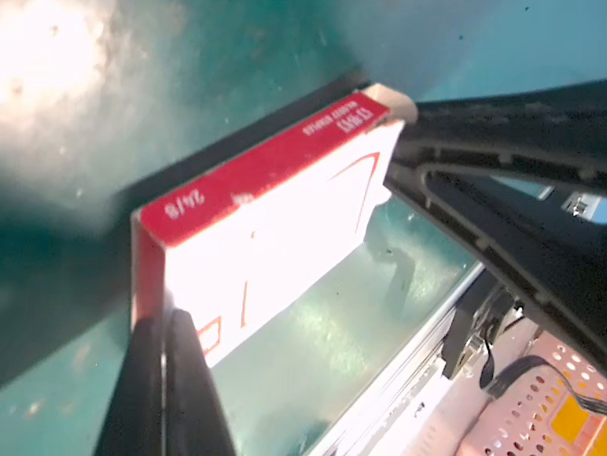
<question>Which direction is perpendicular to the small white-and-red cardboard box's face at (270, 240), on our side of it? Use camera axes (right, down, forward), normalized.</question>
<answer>(0.74, 0.54, -0.39)</answer>
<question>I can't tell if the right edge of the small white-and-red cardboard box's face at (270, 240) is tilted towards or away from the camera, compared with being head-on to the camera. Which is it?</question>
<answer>away from the camera</answer>
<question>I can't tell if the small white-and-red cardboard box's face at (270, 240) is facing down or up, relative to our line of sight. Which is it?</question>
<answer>down</answer>
